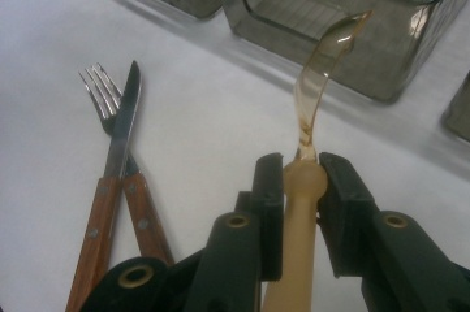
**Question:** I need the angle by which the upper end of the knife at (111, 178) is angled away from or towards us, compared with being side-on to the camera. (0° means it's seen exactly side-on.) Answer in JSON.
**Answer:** {"direction": "away", "degrees": 26}

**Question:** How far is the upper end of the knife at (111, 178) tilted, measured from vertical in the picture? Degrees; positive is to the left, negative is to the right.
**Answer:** -13

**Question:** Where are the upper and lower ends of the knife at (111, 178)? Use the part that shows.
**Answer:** (139, 63) and (80, 311)

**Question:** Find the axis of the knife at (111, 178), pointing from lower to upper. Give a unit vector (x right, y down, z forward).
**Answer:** (0.01, -0.87, 0.49)

